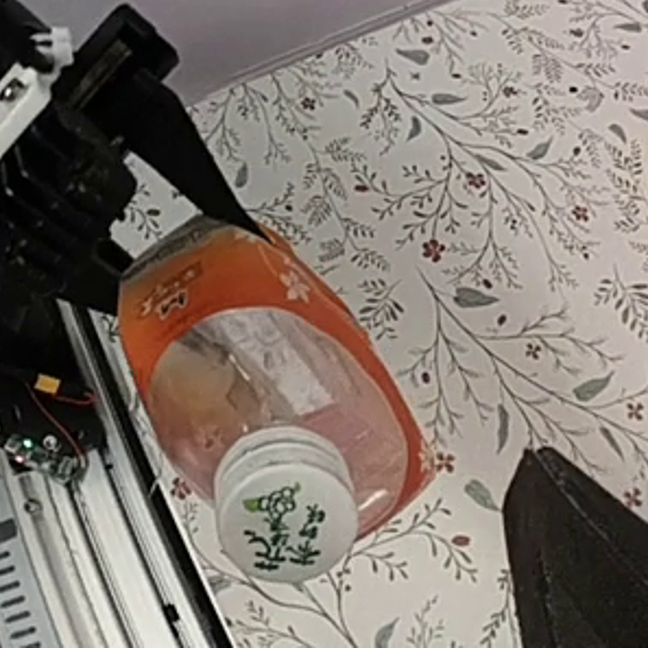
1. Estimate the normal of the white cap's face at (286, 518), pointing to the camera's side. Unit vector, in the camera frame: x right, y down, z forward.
x=0.12, y=0.10, z=-0.99
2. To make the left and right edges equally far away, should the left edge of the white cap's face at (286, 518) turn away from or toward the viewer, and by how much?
Turn it away from the viewer by 4°
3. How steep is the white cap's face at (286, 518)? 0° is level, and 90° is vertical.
33°
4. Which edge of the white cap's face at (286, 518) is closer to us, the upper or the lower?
Upper
